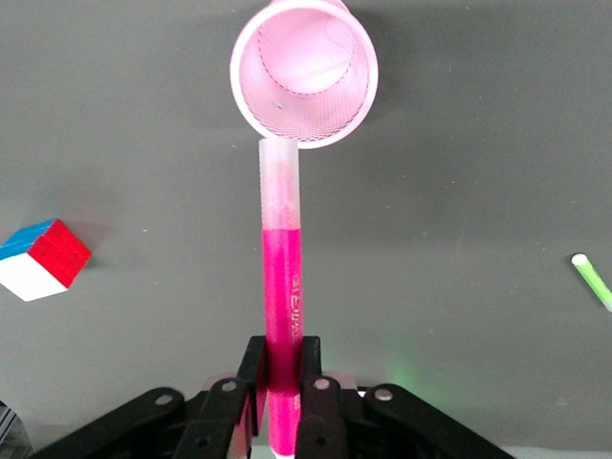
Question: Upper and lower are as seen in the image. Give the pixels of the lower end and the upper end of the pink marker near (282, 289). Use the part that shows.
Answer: (284, 457) and (281, 138)

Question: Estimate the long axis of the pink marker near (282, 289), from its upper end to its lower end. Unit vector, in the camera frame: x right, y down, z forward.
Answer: [0.01, 1.00, 0.07]

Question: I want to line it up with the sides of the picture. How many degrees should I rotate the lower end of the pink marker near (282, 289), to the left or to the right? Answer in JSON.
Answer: {"turn": "left", "degrees": 1}

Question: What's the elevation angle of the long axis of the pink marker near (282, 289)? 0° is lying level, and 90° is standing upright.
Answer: 35°

